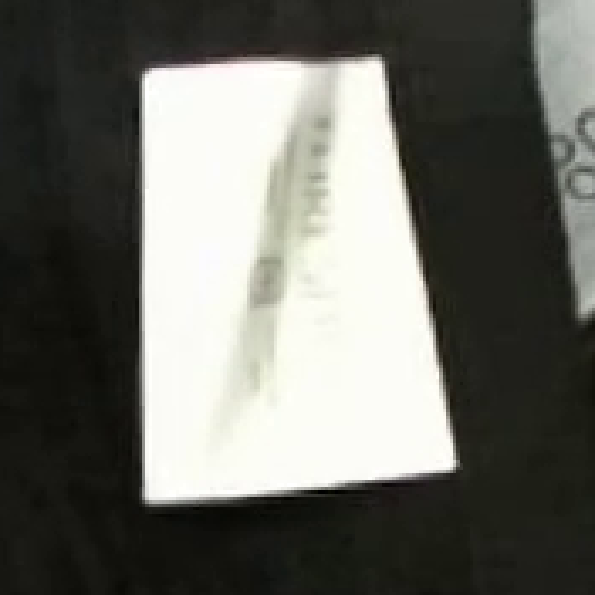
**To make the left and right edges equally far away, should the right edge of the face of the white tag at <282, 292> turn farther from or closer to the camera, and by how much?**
Turn it 16 degrees closer to the camera.

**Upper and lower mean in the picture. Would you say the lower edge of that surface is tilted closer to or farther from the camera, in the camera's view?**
Closer.

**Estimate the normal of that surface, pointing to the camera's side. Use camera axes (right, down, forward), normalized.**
(0.27, -0.26, -0.93)

